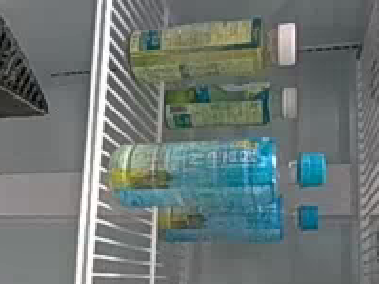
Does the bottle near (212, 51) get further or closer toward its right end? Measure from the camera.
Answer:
Closer.
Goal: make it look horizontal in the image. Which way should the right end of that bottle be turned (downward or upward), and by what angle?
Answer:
Turn it downward by 5 degrees.
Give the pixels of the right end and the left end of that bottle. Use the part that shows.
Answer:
(296, 44) and (129, 58)
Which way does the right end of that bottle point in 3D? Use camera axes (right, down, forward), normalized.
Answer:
[0.97, -0.04, -0.23]
